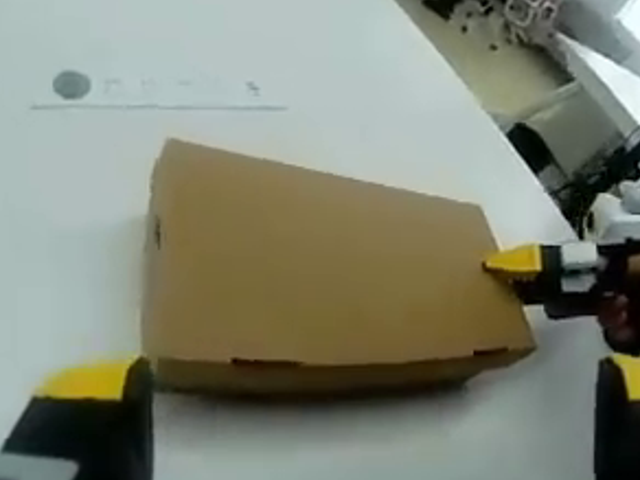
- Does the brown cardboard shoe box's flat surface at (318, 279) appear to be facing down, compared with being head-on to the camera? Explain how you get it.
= Normal (right, down, forward): x=0.43, y=-0.49, z=-0.75
Result: nope
